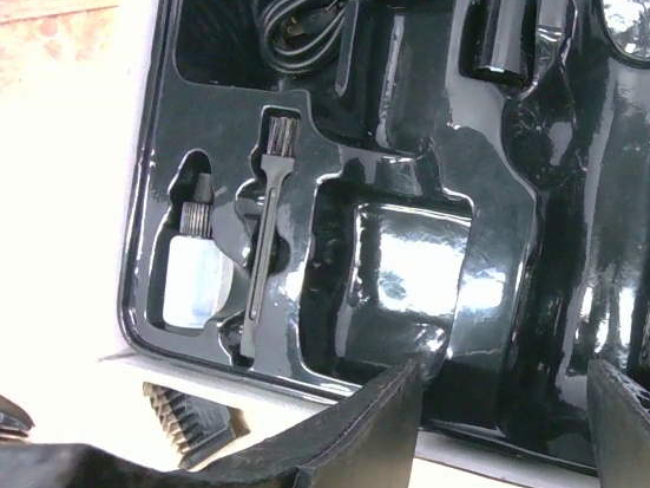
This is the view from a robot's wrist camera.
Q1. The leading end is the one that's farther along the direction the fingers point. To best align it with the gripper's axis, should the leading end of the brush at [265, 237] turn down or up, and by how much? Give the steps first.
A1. Ends: upper [285, 116]; lower [246, 358]
Axis, lower to upper (right, down, forward): x=0.17, y=-0.98, z=-0.04
Fingers: x=0.24, y=-0.67, z=0.70
Result: turn it down by 47°

